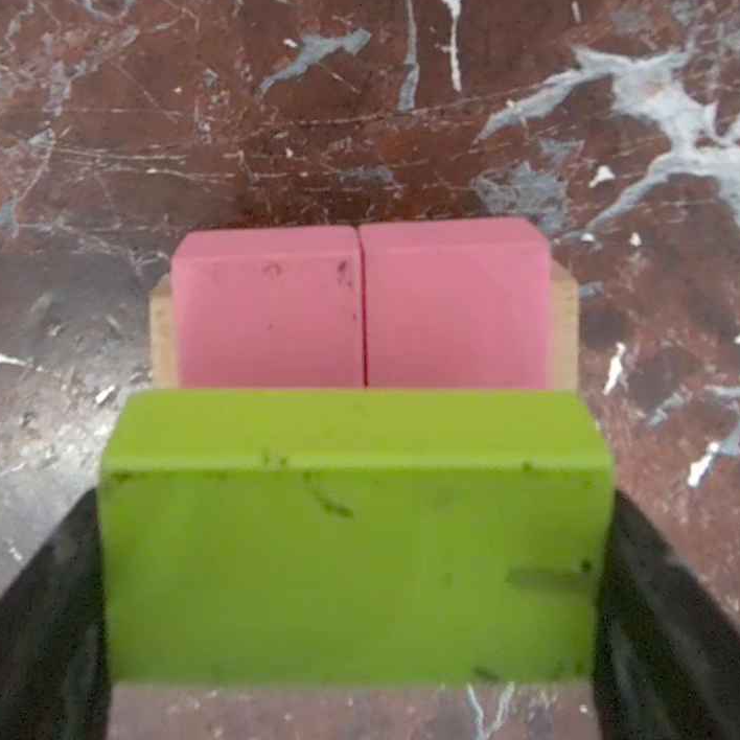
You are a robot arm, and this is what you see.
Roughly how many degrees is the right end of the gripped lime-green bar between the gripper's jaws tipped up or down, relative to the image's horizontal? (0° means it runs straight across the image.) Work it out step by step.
Ends: right <625, 541>; left <90, 551>
Result: Up by 1 deg

